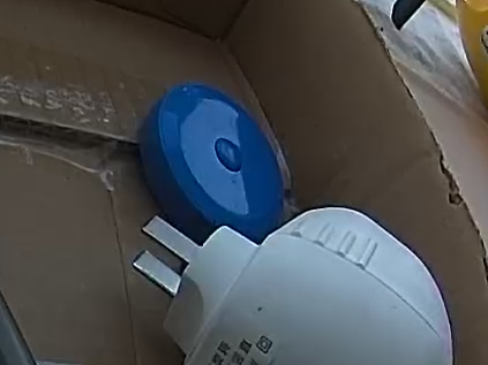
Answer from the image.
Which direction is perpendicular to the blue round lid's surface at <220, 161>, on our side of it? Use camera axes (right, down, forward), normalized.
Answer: (0.62, -0.51, -0.60)
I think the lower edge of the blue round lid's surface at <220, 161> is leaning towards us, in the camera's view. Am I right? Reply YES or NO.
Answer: YES
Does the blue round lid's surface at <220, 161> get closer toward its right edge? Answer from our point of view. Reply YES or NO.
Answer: NO
